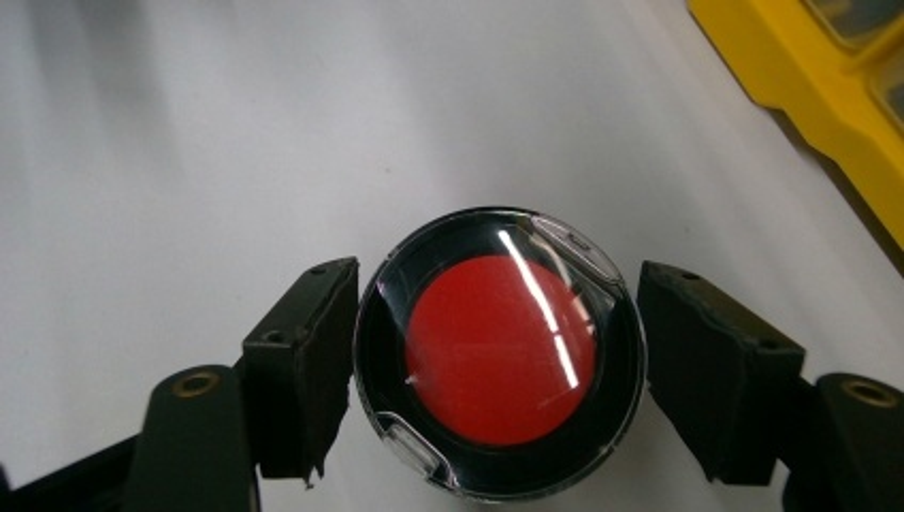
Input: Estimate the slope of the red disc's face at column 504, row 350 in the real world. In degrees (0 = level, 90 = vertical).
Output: 2°
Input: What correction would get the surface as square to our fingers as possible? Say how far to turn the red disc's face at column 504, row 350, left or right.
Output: turn it right by 3°
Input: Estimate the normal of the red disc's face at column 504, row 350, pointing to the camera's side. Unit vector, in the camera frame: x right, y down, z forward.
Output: [-0.04, -0.31, -0.95]
